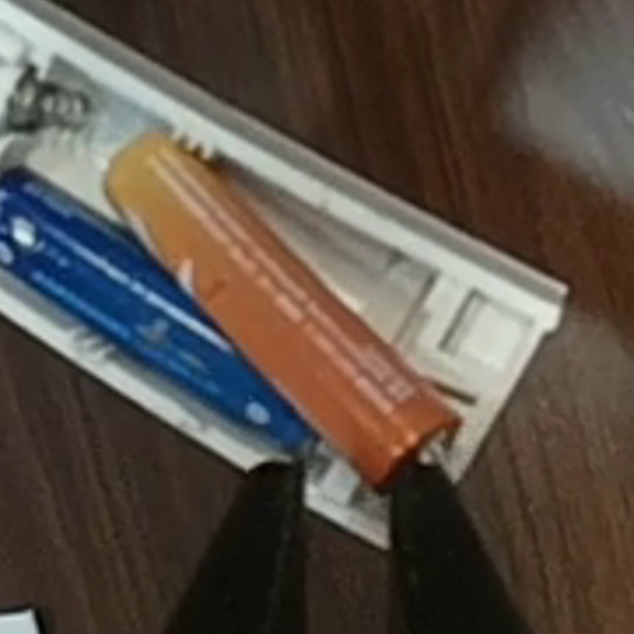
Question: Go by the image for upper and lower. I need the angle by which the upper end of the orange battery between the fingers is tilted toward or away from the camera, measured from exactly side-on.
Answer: 21° away from the camera

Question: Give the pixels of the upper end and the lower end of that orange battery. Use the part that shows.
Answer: (130, 144) and (422, 459)

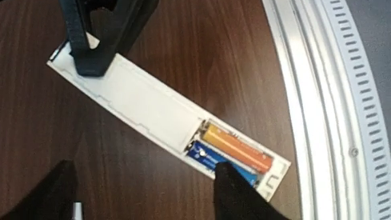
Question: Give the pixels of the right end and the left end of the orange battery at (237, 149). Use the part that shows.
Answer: (270, 168) and (204, 129)

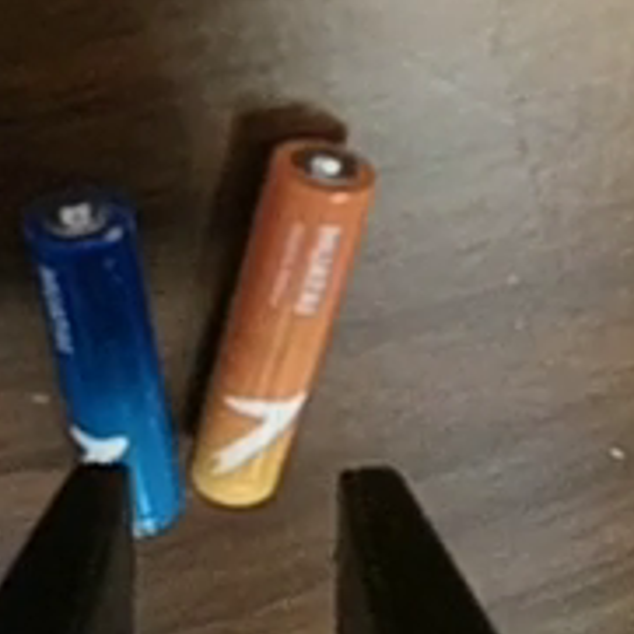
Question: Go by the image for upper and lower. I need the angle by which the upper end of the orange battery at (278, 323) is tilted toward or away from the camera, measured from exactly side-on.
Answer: 36° toward the camera

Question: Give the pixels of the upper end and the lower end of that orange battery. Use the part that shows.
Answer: (327, 141) and (225, 505)

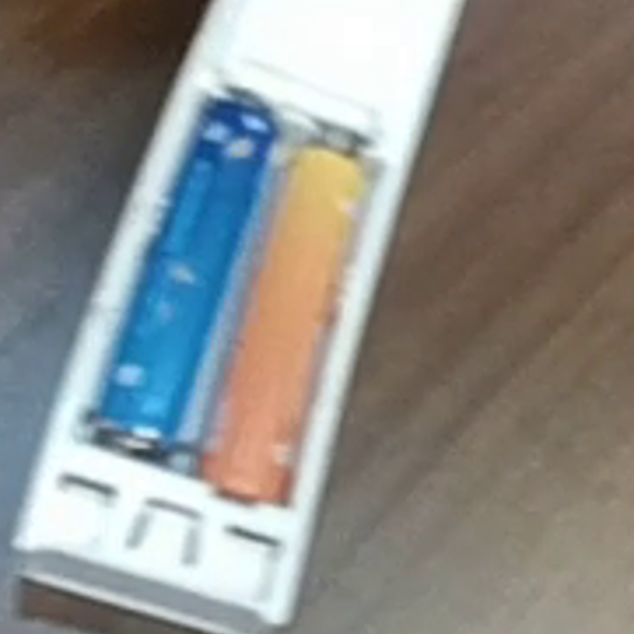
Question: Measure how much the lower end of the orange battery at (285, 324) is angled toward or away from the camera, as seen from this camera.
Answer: 23° toward the camera

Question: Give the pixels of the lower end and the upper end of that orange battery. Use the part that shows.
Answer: (244, 500) and (331, 150)

